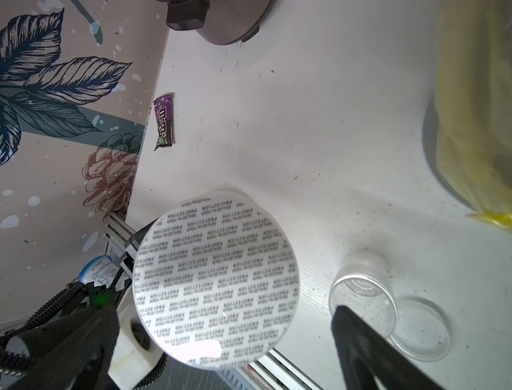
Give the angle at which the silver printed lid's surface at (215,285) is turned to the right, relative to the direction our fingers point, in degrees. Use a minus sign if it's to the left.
-2
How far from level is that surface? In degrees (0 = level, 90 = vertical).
30 deg
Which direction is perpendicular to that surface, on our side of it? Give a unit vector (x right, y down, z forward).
(0.10, 0.05, -0.99)
